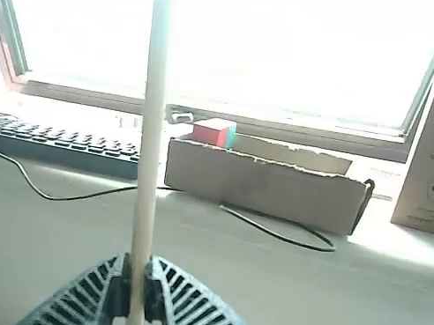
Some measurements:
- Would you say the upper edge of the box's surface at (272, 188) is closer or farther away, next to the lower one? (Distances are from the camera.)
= Closer
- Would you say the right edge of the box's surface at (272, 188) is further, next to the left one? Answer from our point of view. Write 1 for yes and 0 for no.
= 0
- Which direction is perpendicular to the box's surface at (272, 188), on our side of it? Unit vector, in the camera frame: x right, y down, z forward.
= (-0.32, 0.30, -0.90)
